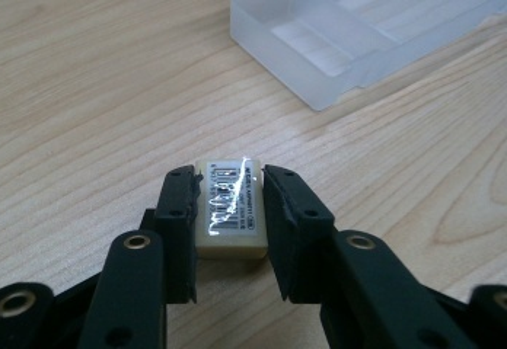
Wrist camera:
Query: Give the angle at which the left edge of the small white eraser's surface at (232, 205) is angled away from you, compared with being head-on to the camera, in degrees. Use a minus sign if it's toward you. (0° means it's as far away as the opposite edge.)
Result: -4
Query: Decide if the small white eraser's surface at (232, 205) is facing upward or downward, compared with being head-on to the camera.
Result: Up.
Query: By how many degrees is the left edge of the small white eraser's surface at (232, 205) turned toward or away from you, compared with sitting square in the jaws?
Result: 2° away.
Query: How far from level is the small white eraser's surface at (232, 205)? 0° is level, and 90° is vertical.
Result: 2°.
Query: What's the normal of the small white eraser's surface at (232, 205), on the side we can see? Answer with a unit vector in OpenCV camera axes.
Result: x=0.12, y=-0.51, z=-0.85
